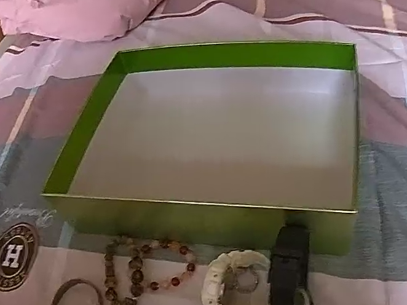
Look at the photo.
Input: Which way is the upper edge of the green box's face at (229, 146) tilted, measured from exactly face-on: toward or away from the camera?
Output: away
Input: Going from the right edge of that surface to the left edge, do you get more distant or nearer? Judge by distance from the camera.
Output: more distant
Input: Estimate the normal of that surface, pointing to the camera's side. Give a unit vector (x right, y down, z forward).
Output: (-0.23, -0.62, -0.74)
